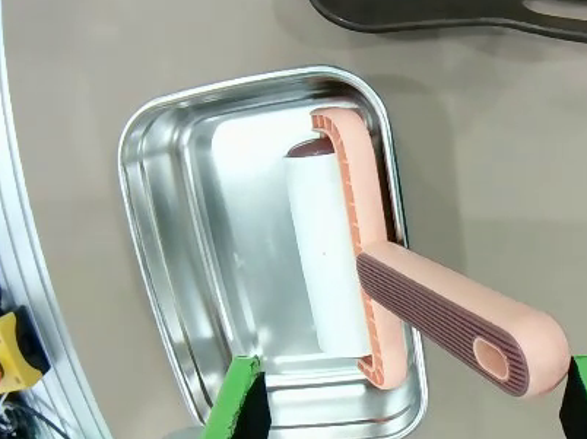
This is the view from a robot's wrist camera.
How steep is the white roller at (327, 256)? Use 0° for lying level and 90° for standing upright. 3°
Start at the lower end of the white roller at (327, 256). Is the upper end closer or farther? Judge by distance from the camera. closer
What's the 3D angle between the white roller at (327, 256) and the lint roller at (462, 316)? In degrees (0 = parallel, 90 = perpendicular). 83°
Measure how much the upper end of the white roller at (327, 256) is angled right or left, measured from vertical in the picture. 10° left
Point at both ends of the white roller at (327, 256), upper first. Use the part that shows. (310, 153) and (346, 359)
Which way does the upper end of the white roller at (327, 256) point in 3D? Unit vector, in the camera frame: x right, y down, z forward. (-0.17, -0.97, -0.15)
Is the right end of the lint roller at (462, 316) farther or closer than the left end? closer
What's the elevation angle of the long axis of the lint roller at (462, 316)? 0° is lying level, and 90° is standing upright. 58°
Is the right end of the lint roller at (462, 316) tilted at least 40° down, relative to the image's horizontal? nope
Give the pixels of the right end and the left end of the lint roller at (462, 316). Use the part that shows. (564, 376) and (360, 254)
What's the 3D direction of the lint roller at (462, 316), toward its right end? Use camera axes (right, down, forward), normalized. (0.32, 0.21, -0.92)
